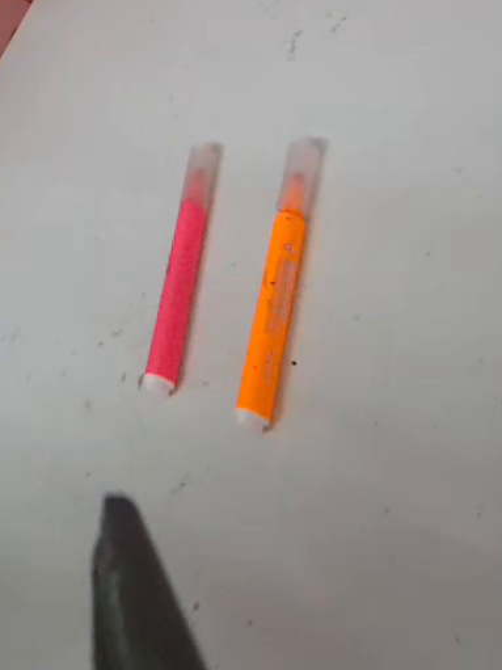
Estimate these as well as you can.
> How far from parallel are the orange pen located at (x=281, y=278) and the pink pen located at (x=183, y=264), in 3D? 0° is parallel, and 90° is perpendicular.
4°
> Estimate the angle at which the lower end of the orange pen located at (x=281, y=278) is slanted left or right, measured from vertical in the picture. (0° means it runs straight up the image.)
11° left
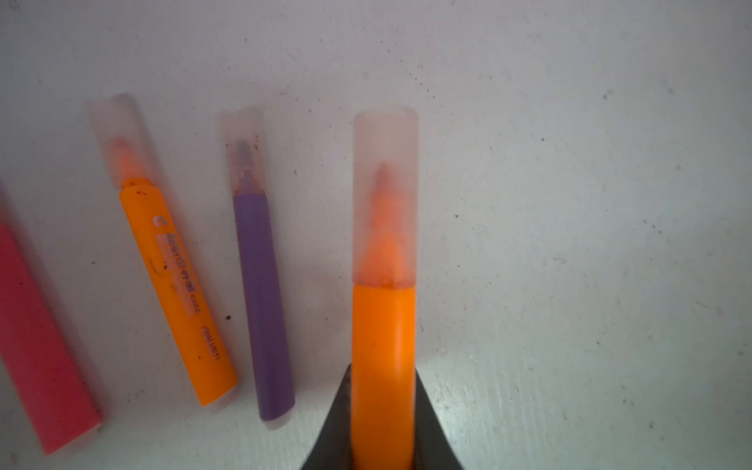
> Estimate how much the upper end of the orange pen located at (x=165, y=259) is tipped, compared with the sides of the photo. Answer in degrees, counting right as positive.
-22
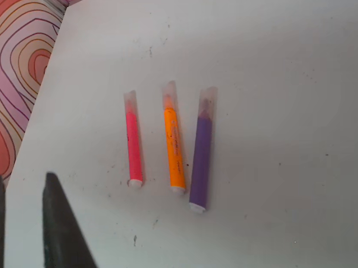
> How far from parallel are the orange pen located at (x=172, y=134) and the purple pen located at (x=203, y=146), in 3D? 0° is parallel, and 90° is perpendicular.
15°
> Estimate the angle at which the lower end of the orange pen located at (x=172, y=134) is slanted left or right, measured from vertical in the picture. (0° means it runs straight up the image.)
5° right
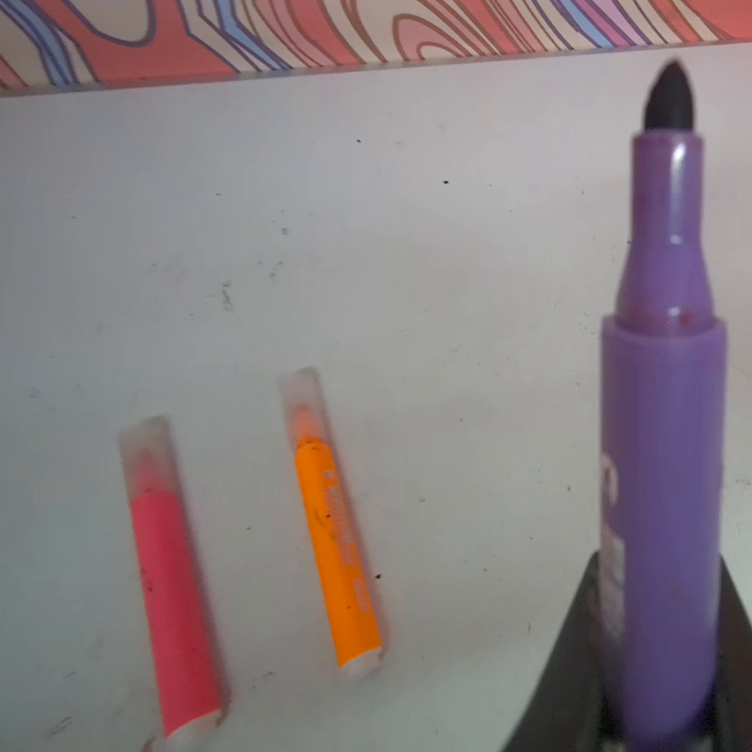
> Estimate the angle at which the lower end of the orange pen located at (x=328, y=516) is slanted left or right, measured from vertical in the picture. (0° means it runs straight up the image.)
14° right
